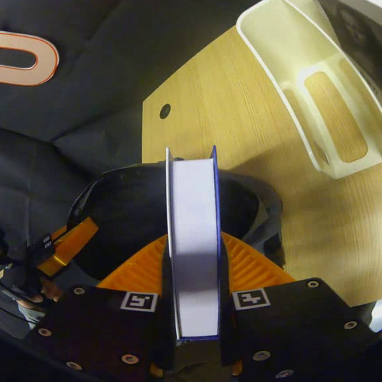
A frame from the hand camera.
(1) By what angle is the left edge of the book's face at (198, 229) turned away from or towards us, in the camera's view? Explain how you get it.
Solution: Normal (right, down, forward): (0.01, -0.20, -0.98)
Result: 3 degrees towards
